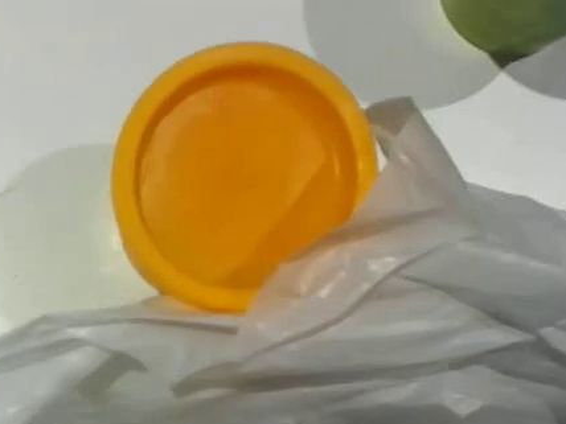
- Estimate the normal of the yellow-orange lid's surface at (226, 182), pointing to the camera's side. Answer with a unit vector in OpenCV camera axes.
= x=0.21, y=-0.13, z=-0.97
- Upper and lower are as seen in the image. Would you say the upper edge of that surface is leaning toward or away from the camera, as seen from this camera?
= Away.
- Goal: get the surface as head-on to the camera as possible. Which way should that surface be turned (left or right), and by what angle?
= Turn it 9° left.
